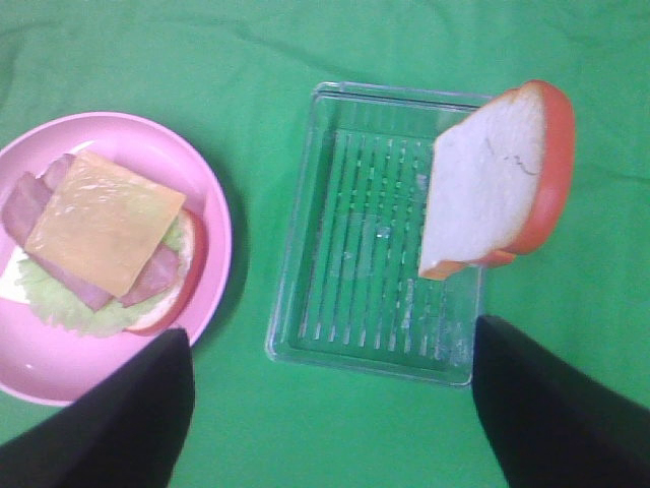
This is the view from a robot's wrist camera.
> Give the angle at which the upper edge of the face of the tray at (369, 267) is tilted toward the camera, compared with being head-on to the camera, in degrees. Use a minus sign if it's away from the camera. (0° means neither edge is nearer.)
-10
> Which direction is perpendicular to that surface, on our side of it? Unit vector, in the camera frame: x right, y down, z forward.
(-0.05, -0.22, -0.97)
